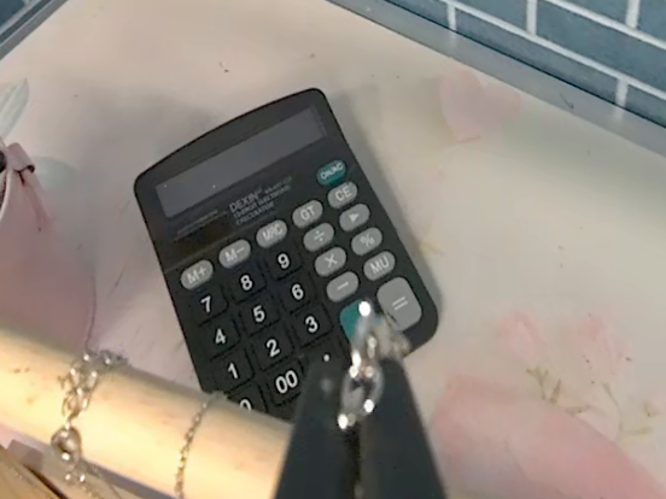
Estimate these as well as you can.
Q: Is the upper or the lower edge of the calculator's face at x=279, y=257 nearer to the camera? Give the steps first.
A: Normal (right, down, forward): x=-0.06, y=-0.35, z=-0.93
Result: the lower edge
